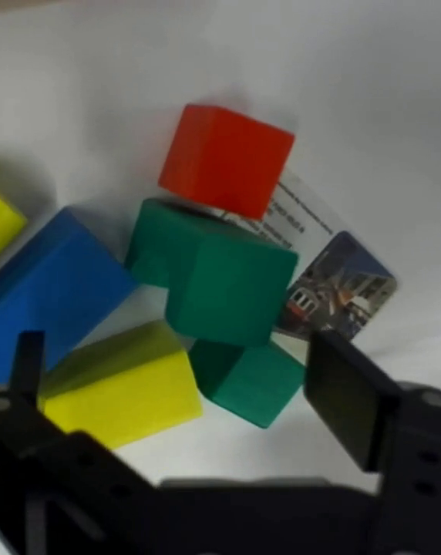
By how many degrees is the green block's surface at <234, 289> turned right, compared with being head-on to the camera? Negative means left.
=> 24
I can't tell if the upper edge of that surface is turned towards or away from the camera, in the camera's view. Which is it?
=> Towards
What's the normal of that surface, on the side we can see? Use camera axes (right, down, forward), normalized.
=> (0.37, 0.27, -0.89)
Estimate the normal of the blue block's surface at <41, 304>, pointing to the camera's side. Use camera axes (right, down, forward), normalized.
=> (0.37, 0.28, -0.89)
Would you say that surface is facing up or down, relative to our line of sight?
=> Down
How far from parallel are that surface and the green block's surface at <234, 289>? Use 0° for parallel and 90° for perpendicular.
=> 1°
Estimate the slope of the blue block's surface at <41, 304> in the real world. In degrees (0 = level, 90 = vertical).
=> 3°
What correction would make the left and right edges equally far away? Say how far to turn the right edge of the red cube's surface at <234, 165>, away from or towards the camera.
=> Turn it 25° towards the camera
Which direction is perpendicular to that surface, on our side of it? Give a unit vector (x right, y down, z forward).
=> (0.40, 0.31, -0.86)
